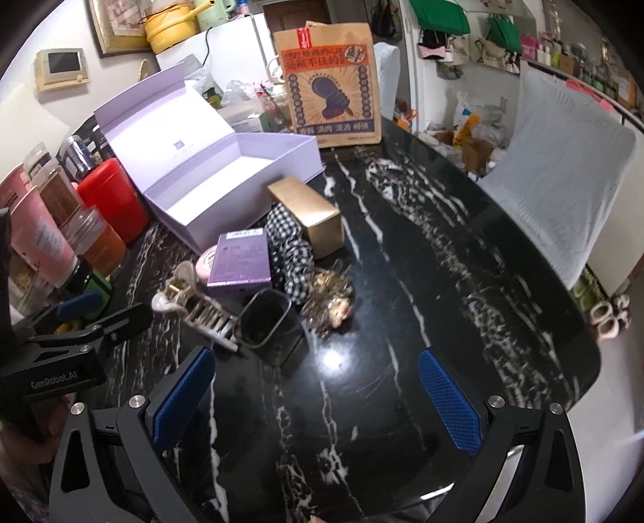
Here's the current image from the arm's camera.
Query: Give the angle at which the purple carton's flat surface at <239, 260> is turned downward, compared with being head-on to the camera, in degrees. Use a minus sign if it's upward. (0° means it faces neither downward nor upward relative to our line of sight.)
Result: -58
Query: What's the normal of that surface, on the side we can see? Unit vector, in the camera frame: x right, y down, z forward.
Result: (0.03, -0.83, -0.55)
